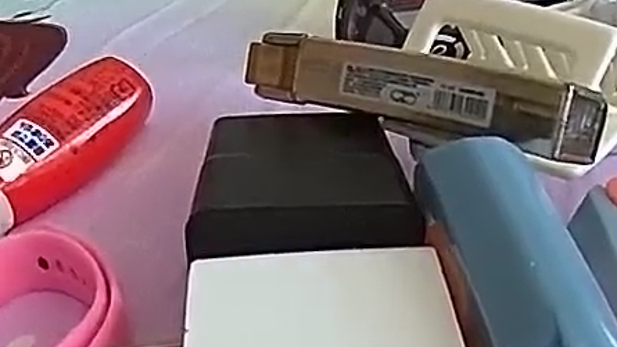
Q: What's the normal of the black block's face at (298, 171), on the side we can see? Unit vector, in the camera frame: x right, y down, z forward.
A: [-0.02, -0.91, -0.41]
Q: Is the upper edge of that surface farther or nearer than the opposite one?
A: Farther.
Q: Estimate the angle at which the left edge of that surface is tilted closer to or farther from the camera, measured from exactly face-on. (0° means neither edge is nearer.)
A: Farther by 3 degrees.
